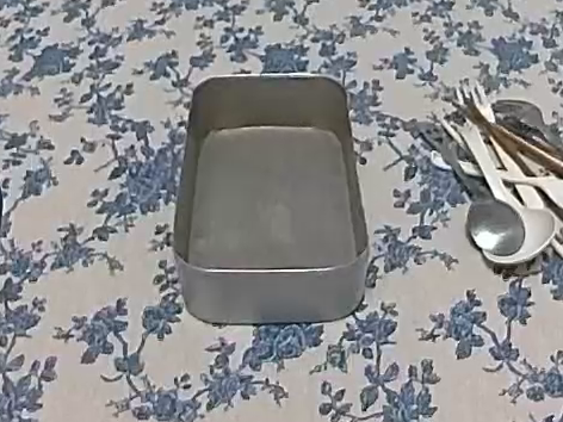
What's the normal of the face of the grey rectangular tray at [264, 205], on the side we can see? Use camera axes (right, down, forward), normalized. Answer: [-0.01, -0.70, -0.72]
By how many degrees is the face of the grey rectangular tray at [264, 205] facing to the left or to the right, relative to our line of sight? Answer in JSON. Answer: {"direction": "left", "degrees": 2}
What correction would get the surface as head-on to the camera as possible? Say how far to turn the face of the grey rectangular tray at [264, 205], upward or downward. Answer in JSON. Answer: {"turn": "down", "degrees": 45}
